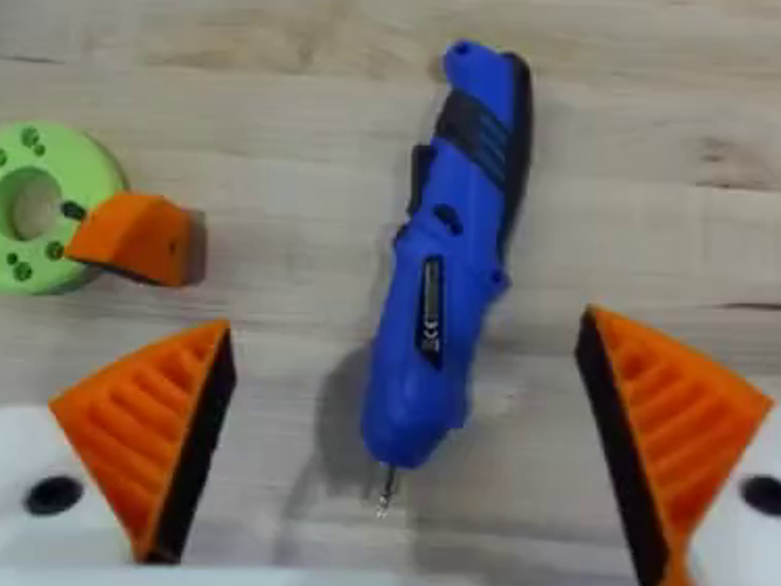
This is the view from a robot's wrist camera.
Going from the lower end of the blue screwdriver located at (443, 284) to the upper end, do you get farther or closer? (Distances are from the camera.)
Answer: farther
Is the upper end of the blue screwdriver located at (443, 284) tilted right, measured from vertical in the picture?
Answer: yes
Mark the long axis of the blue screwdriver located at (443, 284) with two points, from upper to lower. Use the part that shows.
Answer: (503, 49) and (384, 515)
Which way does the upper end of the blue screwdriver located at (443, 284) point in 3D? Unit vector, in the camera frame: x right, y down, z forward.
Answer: (0.26, -0.96, 0.15)
